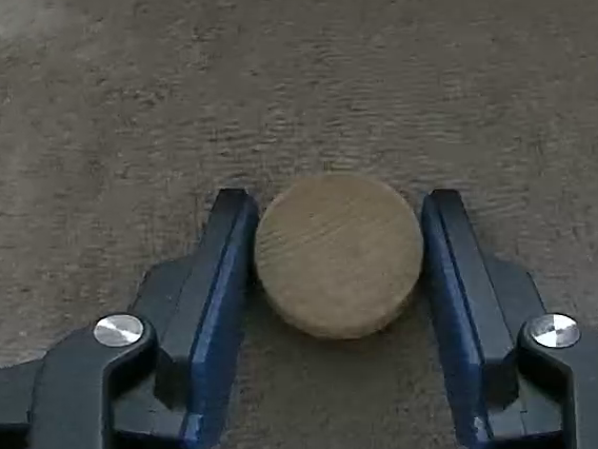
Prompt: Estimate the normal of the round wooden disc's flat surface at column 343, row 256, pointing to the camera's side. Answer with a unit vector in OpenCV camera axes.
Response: x=-0.10, y=-0.27, z=-0.96

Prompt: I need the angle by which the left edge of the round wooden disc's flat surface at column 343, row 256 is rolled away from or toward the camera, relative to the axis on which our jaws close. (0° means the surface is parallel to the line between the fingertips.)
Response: away by 3°

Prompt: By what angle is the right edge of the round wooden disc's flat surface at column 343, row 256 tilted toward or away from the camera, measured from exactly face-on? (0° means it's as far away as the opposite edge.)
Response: toward by 2°

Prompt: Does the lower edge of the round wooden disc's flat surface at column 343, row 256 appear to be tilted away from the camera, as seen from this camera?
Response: no

